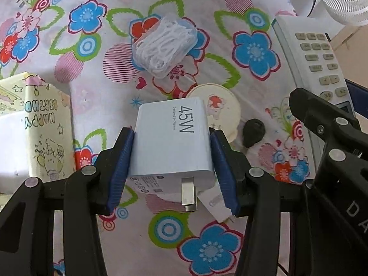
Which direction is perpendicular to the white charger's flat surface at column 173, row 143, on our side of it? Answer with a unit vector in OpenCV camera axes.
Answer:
(-0.12, -0.53, -0.84)
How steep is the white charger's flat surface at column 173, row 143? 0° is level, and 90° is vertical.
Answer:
30°
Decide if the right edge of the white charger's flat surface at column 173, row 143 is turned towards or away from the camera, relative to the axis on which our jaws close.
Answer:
Towards the camera
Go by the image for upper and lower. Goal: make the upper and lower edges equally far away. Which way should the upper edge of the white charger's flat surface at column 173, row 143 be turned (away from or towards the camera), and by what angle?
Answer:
Turn it towards the camera by 31°
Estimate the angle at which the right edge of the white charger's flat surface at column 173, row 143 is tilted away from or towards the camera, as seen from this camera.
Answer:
Towards the camera by 11°
